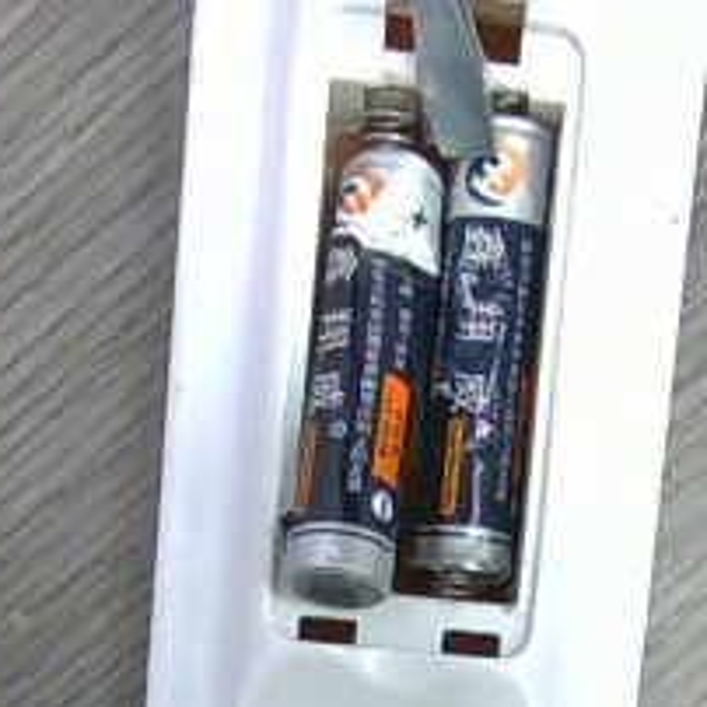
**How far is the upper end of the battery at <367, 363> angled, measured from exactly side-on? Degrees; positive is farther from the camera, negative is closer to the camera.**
20

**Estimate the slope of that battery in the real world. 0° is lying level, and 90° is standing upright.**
7°

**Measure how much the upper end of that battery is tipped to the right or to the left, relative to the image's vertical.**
Right by 8°

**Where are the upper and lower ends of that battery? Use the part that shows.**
<407, 91> and <331, 607>

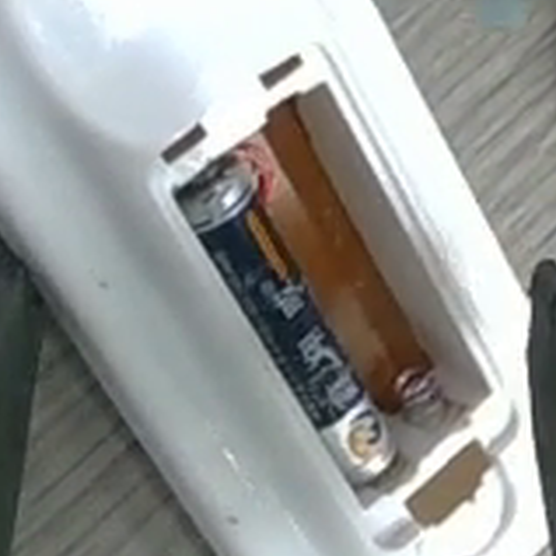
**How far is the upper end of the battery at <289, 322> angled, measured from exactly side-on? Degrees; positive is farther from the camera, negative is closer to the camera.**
-27

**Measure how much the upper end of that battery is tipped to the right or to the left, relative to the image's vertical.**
Left by 30°

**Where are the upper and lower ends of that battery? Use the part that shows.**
<201, 171> and <380, 478>

